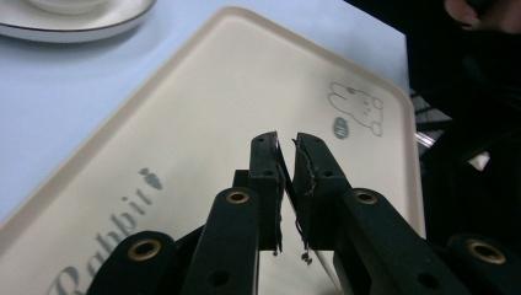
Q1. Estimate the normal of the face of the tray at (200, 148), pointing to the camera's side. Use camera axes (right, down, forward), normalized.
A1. (0.32, -0.55, -0.78)

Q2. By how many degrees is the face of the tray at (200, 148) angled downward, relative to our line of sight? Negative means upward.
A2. -33

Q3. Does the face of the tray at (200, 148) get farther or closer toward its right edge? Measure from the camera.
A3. Farther.

